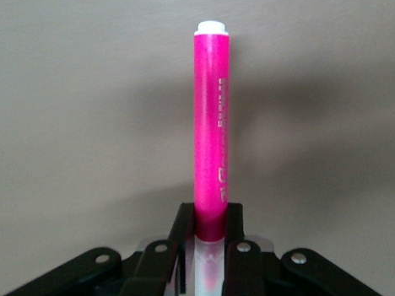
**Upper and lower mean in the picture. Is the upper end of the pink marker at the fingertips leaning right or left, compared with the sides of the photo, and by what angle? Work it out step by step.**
Ends: upper column 210, row 21; lower column 211, row 240
Result: 0°

